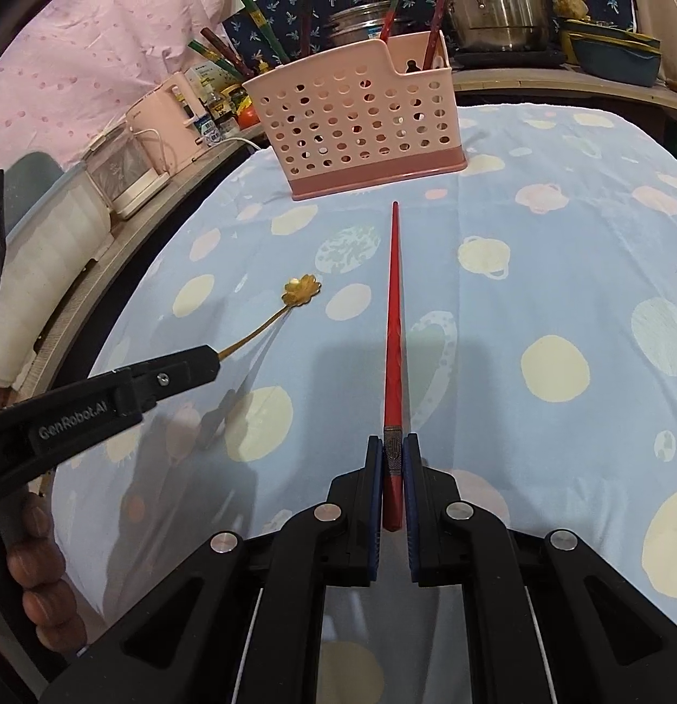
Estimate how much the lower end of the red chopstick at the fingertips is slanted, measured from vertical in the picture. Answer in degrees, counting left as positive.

0

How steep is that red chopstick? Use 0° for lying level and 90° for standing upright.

8°

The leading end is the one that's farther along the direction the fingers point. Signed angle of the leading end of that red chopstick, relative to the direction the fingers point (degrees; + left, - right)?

0

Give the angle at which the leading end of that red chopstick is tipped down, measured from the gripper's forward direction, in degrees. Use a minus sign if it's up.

-34

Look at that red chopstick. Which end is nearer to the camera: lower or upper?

lower

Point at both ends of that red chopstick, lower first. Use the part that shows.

(393, 531) and (395, 201)

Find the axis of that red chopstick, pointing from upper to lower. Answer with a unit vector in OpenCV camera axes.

(-0.12, 0.72, -0.68)

